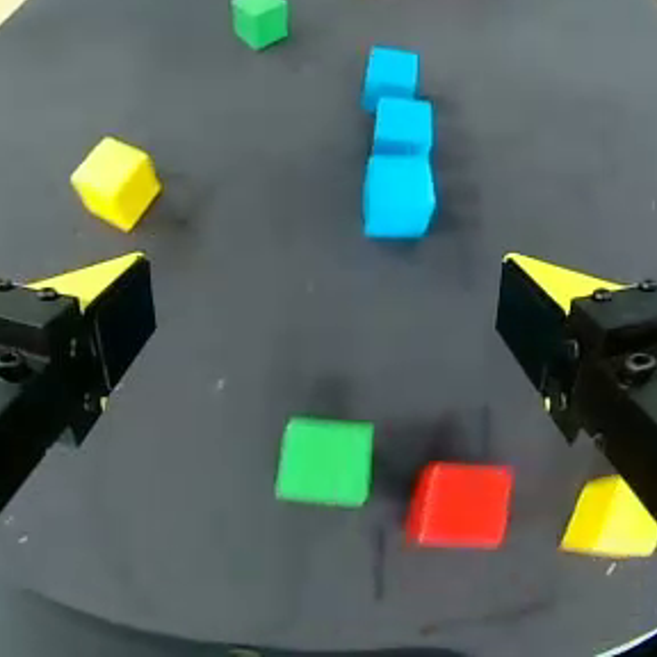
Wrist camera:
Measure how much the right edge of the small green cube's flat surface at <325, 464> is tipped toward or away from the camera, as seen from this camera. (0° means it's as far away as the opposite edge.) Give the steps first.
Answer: Normal (right, down, forward): x=0.03, y=-0.38, z=-0.92
Result: 1° away from the camera
